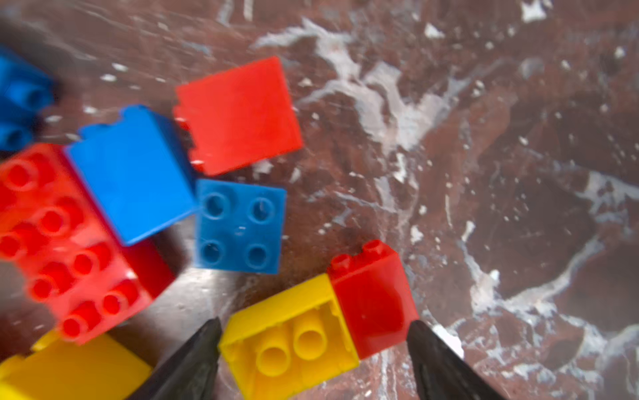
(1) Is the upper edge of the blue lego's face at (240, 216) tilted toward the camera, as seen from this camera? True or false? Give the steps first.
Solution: Normal (right, down, forward): (0.14, 0.13, -0.98)
Result: True
